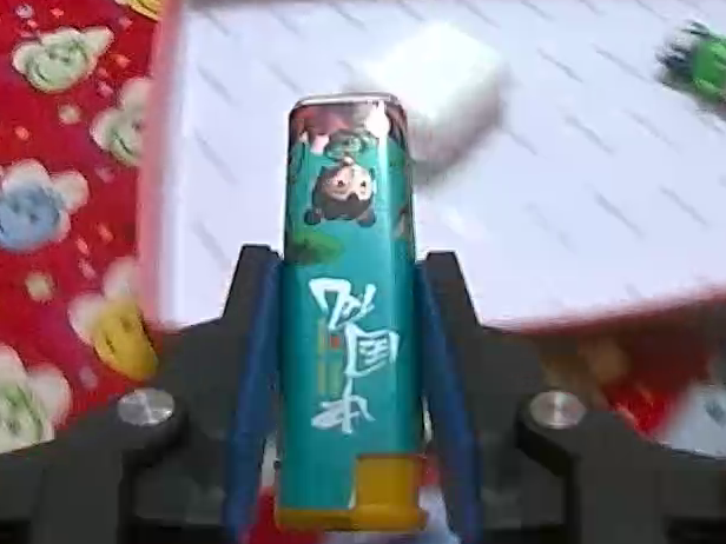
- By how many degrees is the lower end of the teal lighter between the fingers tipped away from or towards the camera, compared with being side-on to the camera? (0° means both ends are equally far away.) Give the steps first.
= Ends: lower x=348, y=531; upper x=345, y=93
Axis, upper to lower (right, down, forward): [0.01, 0.99, -0.16]
Result: towards by 7 degrees
